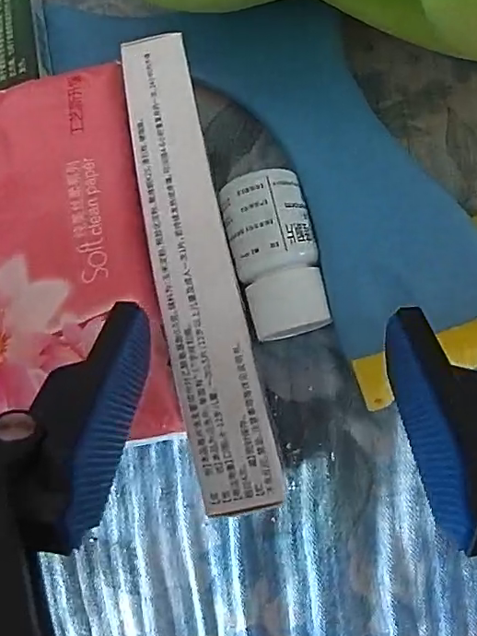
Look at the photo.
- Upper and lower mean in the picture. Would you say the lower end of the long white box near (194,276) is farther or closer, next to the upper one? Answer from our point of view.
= Closer
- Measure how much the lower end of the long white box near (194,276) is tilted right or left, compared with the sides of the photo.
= 11° right
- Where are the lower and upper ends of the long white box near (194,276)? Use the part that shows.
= (247,512) and (151,37)
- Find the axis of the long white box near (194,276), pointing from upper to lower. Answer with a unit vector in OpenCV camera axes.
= (0.21, 0.96, -0.18)
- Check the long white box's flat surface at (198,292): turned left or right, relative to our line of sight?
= Left
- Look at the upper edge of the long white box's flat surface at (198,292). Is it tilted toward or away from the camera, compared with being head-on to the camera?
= Away
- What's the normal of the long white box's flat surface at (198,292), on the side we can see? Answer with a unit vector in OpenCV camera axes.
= (-0.14, -0.15, -0.98)
